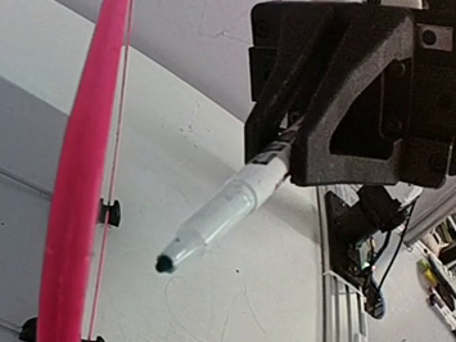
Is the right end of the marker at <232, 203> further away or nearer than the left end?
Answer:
Further away.
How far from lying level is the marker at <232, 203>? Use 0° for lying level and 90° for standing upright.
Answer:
16°.
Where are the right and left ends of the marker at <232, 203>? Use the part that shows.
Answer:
<304, 132> and <157, 271>
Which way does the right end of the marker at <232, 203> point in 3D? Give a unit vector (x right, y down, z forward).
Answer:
(0.55, -0.46, 0.70)
